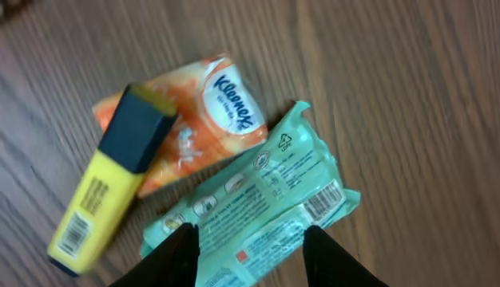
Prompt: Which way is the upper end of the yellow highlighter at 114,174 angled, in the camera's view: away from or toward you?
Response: Toward me.

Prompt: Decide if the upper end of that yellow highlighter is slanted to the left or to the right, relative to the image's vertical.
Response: To the right.

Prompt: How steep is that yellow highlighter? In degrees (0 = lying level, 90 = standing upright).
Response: 17 degrees.

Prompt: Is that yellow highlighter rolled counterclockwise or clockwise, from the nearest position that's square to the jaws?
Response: Clockwise.

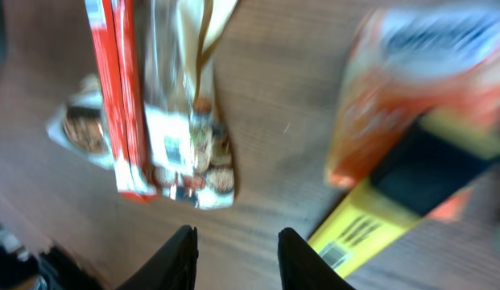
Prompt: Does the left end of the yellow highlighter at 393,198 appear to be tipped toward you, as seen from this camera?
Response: No.

